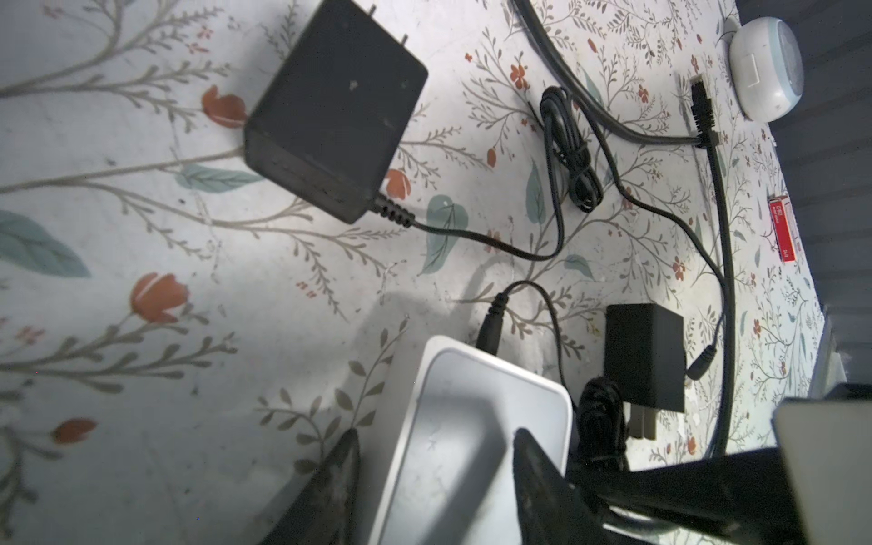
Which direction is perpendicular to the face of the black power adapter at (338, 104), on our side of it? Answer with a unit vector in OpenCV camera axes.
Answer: [0.49, -0.12, -0.86]
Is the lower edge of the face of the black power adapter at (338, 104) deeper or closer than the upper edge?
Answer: Closer.
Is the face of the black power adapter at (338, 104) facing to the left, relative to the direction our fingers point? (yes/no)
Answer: No.
